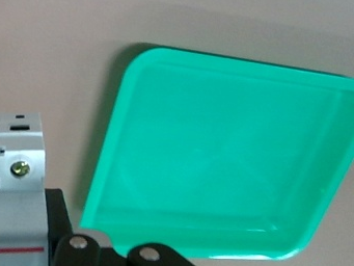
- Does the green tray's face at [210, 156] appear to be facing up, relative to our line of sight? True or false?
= false
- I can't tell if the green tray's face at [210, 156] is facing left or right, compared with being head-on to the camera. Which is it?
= right
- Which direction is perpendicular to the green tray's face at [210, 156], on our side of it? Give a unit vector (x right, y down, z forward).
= x=0.46, y=0.48, z=-0.75
